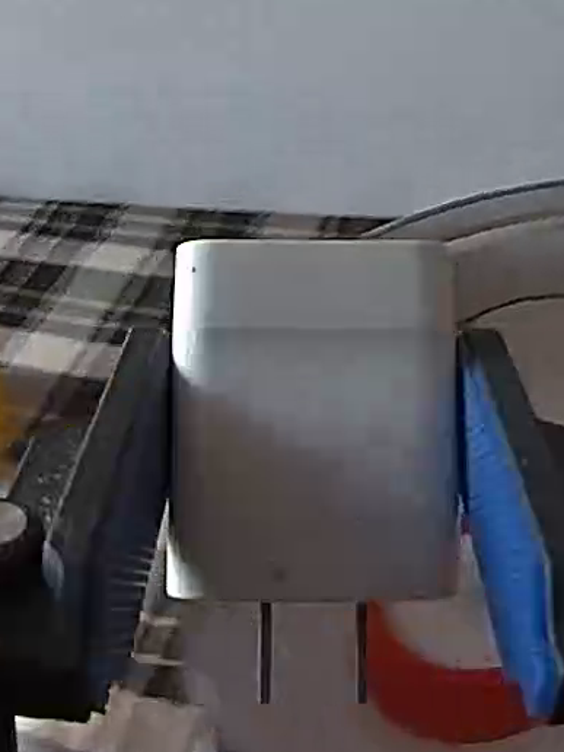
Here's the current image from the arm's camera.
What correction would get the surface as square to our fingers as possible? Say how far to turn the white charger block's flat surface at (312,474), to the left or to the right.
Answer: 0°
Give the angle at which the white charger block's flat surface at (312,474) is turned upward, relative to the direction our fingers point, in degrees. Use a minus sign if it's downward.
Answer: 23
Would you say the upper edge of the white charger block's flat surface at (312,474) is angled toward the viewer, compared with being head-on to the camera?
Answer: Yes
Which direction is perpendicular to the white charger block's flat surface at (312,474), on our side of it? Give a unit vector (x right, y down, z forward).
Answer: x=-0.02, y=0.15, z=-0.99
